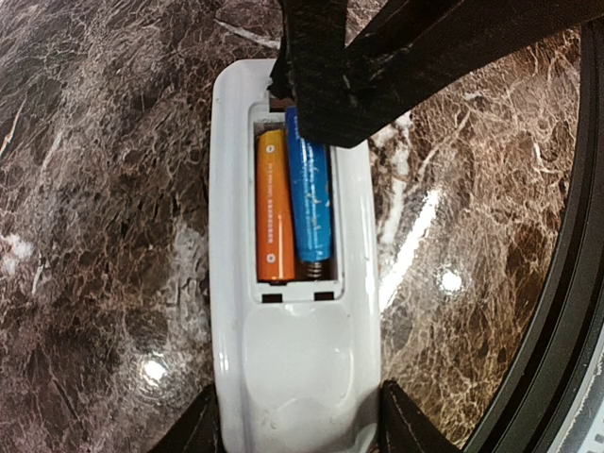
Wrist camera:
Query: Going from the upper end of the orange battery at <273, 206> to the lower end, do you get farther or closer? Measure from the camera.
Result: Closer.
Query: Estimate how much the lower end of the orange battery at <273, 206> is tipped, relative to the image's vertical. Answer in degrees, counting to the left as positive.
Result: -2
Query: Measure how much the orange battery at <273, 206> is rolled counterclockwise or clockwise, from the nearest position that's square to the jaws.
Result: 2° CCW.
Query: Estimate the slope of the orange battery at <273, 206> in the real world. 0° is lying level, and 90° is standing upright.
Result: 0°.
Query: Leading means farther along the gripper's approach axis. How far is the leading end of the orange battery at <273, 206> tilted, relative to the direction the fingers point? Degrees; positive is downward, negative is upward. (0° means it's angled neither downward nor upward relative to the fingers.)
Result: -58
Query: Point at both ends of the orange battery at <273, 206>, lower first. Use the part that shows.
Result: <276, 281> and <271, 130>
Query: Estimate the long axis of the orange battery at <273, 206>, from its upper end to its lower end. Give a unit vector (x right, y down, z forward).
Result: x=0.05, y=0.99, z=-0.15
